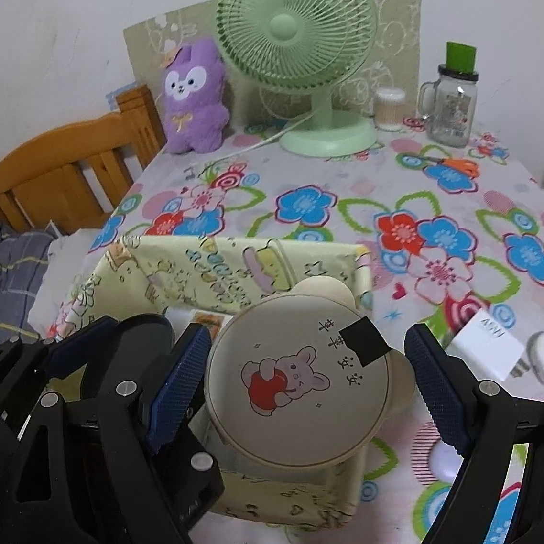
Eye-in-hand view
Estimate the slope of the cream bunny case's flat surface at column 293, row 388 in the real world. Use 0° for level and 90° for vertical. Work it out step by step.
Normal (right, down, forward): [-0.18, -0.53, -0.83]
Up: [-0.17, -0.63, -0.76]
Result: 7 degrees
